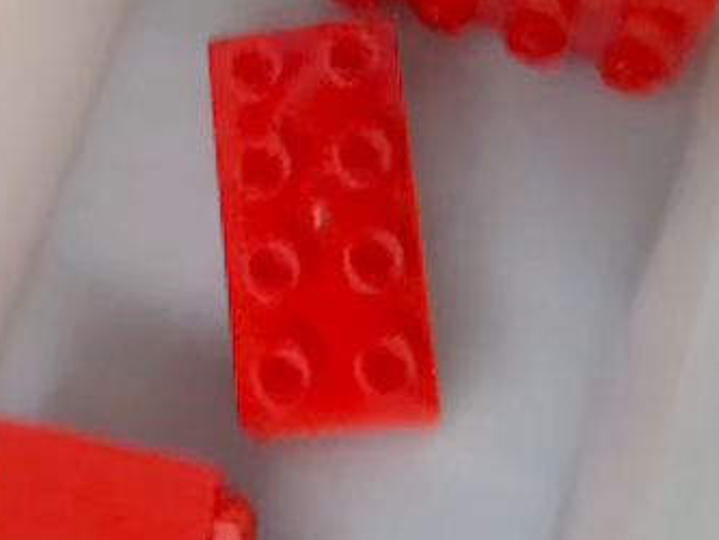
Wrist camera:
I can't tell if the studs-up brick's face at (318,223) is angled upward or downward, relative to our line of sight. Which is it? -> Upward
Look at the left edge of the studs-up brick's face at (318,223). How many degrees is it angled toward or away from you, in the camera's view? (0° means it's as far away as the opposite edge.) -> 0 degrees
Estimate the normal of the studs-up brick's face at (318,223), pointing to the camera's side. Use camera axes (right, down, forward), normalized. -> (0.03, -0.23, -0.97)
